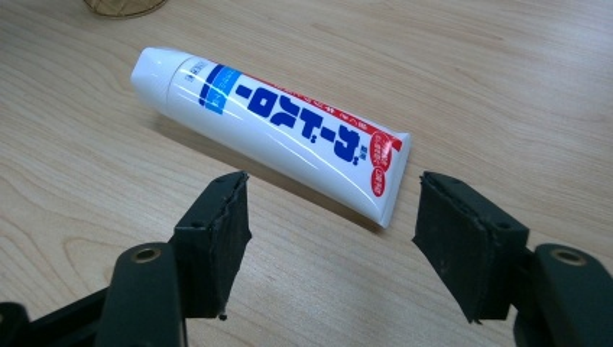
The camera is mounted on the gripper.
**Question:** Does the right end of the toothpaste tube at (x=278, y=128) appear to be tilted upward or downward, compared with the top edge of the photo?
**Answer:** Down

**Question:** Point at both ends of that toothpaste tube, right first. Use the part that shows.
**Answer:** (x=408, y=185) and (x=133, y=65)

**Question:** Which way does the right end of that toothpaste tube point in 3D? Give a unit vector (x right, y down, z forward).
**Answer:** x=0.91, y=0.41, z=-0.06

